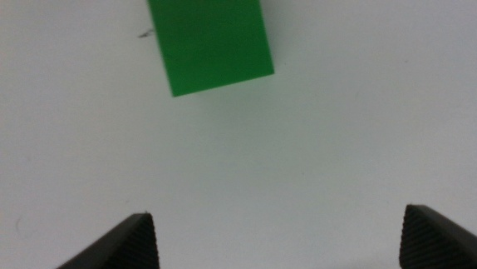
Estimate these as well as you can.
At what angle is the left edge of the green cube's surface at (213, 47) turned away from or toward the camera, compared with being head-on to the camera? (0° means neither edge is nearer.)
5° away from the camera
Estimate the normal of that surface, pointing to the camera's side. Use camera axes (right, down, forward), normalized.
x=-0.02, y=0.14, z=-0.99
